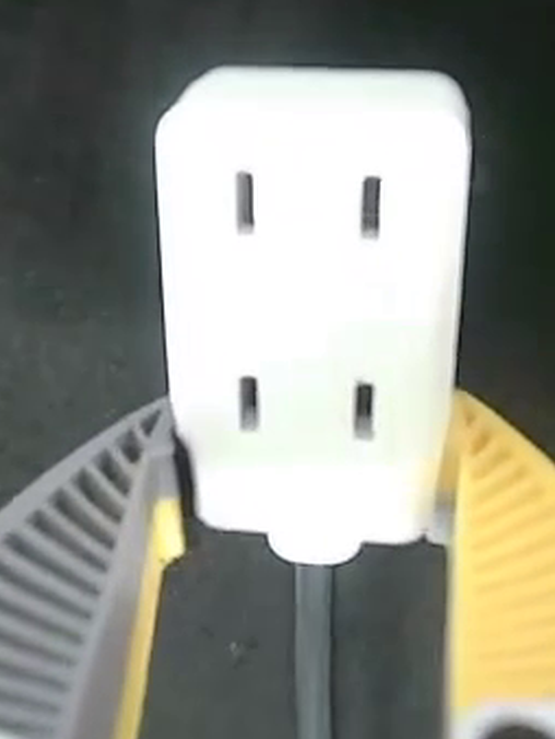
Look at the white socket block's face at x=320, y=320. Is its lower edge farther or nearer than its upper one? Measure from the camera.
Farther.
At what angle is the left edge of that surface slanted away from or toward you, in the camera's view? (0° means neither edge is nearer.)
Away from me by 5°.
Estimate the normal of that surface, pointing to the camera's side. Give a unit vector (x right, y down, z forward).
(-0.13, 0.45, -0.89)
